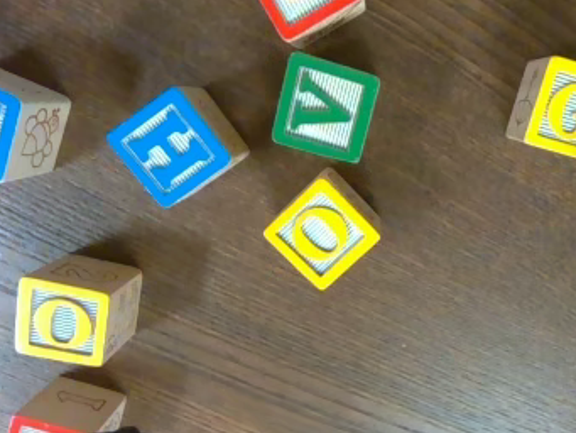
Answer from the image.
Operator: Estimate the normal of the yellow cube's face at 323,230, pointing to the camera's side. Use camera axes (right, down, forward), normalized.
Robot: x=-0.17, y=0.21, z=-0.96
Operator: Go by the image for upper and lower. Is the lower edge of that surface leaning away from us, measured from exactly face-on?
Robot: yep
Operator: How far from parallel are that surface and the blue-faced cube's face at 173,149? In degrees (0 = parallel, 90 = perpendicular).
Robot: 1 degree
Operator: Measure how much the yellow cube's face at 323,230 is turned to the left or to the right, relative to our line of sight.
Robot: 6 degrees to the left
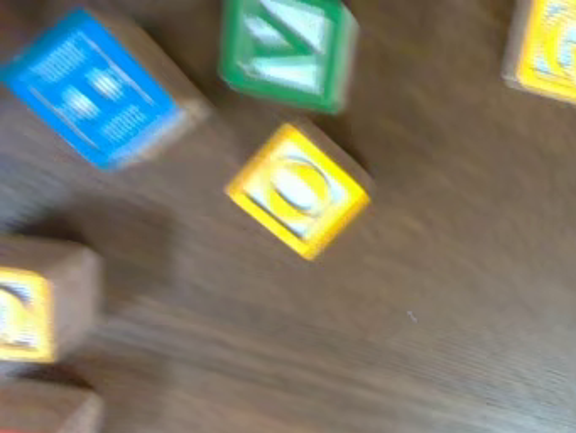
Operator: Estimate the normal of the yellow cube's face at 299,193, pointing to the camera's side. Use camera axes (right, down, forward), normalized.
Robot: x=-0.20, y=0.23, z=-0.95
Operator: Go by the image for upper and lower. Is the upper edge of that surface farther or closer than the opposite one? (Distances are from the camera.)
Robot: closer
